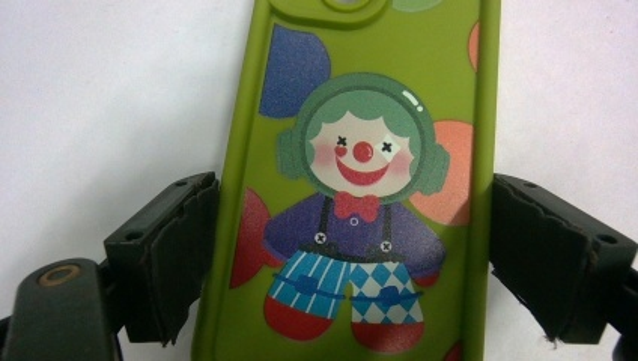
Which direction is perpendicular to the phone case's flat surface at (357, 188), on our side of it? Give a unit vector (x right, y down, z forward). [-0.03, -0.18, -0.98]
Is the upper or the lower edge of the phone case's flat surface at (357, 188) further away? The upper edge.
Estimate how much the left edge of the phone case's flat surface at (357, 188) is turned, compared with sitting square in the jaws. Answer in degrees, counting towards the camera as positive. -2
